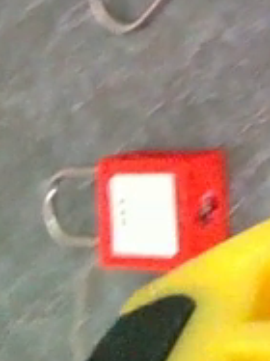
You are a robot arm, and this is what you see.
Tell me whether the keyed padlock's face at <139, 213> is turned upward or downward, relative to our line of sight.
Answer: Downward.
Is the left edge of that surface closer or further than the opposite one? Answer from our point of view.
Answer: Further.
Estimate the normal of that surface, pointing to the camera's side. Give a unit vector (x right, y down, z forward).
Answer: x=-0.72, y=0.15, z=-0.67
